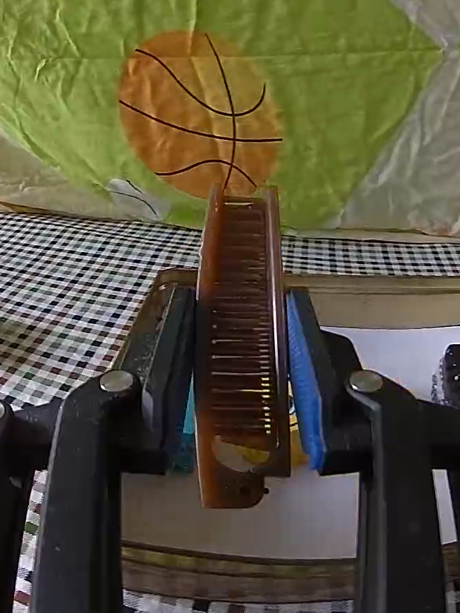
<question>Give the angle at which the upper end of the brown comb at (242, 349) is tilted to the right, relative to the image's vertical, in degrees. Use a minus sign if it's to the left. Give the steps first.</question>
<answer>Ends: upper (241, 188); lower (242, 508)
Result: 0</answer>
